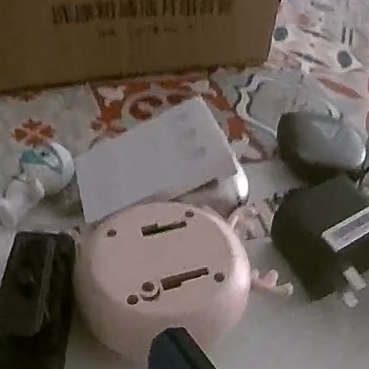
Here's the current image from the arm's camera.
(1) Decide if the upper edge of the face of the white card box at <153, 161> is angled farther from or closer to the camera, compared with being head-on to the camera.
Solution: Farther
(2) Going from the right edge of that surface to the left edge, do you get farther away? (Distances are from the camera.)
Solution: Yes
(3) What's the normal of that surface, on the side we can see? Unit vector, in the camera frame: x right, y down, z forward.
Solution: x=-0.31, y=-0.58, z=-0.75
